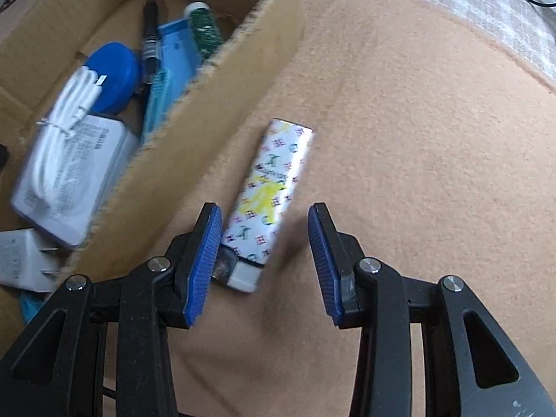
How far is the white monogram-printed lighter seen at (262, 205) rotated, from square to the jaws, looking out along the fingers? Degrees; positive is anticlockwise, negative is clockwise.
-26
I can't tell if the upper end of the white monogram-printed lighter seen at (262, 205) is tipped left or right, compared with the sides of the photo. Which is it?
Right.
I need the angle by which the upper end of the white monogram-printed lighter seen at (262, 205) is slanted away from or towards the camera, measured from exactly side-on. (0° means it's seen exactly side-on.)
6° away.
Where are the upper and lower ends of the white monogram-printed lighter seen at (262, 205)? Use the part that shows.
(295, 123) and (227, 285)
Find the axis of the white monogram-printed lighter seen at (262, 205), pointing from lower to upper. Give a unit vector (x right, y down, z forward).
(0.37, -0.92, 0.10)
